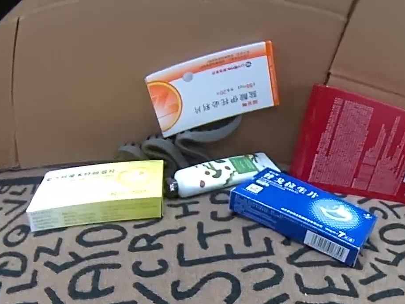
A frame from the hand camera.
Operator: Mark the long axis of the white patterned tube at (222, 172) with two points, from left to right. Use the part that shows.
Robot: (168, 189) and (276, 158)
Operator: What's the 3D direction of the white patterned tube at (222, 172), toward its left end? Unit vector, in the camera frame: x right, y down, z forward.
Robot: [-0.86, 0.18, -0.48]
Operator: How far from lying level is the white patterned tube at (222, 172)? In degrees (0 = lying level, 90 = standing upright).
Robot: 2 degrees
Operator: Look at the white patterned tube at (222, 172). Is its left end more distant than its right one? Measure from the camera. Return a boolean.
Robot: false
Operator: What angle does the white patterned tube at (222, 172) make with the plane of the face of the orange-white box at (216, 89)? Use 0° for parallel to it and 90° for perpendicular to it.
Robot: 31 degrees
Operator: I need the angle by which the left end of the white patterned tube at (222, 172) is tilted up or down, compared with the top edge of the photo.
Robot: 16 degrees down
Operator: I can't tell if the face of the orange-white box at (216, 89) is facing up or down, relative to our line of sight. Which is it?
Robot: down
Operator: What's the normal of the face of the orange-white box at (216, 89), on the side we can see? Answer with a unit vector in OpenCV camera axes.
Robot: [0.00, 0.37, -0.93]
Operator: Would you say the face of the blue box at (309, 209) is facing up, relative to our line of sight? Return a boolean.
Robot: true
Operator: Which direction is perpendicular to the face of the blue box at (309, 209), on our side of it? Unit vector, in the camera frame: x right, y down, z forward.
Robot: [0.04, -0.90, -0.43]
